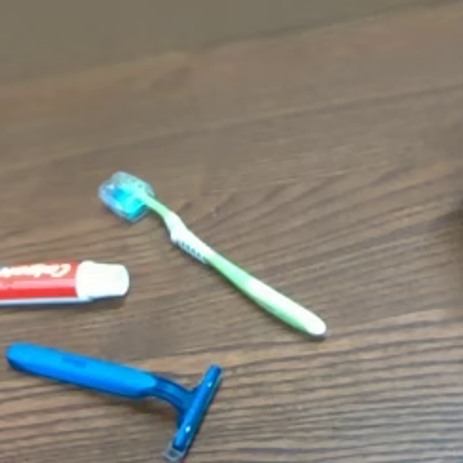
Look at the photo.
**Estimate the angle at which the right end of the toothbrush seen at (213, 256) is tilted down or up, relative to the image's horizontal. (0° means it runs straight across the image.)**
Down by 37°.

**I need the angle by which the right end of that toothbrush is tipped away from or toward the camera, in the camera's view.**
Toward by 44°.

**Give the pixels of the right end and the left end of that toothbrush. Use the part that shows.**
(321, 339) and (108, 177)

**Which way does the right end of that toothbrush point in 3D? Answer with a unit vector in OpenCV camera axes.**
[0.62, 0.42, -0.67]

